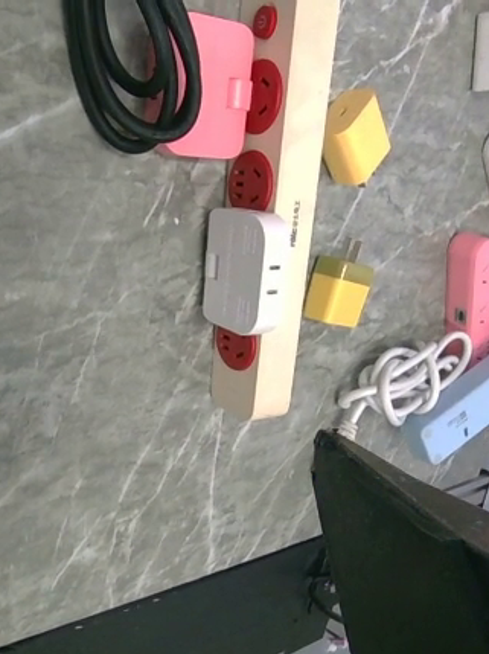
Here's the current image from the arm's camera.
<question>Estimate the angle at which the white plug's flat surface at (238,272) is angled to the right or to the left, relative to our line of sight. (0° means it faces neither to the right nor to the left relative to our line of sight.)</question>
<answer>Left by 55 deg</answer>
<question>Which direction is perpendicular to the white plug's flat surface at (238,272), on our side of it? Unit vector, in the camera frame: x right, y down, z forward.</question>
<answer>[-0.81, 0.09, -0.58]</answer>
